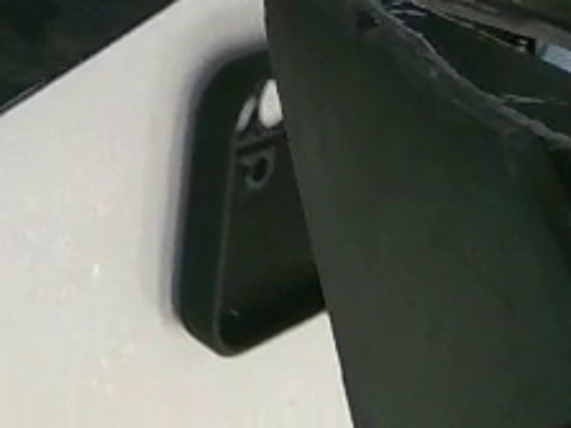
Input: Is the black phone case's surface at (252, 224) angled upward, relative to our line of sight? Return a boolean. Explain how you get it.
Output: Normal (right, down, forward): x=0.77, y=0.36, z=-0.52
Result: False
